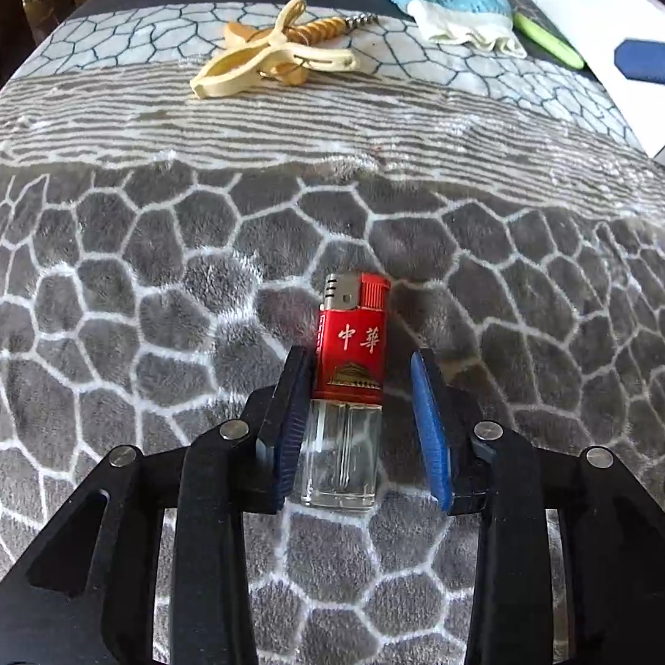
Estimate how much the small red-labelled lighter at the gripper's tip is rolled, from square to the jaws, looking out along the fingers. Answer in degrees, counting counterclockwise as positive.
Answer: -5
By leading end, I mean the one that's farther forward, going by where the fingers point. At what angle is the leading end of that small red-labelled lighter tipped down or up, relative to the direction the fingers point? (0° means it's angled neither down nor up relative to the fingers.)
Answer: Up by 52 degrees.
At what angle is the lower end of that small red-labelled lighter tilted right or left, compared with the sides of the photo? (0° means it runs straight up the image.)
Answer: Left by 5 degrees.
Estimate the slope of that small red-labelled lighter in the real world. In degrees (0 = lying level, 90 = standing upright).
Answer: 6 degrees.
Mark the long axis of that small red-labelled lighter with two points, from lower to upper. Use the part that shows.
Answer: x=336, y=508 and x=356, y=271
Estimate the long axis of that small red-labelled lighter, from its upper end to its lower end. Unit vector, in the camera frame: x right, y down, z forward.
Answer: (-0.10, 0.97, -0.20)
